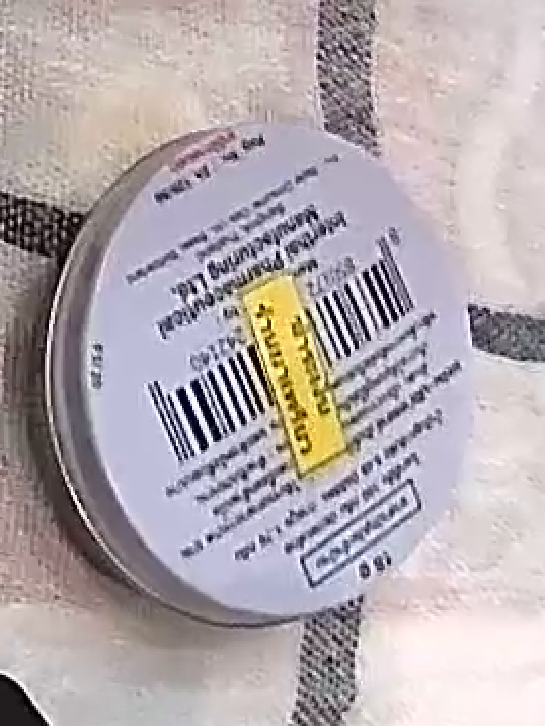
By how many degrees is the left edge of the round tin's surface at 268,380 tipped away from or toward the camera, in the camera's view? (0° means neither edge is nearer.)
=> Toward the camera by 29 deg
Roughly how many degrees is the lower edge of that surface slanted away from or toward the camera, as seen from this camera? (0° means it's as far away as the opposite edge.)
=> Toward the camera by 5 deg
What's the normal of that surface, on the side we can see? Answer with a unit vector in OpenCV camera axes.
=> [0.49, -0.09, -0.87]
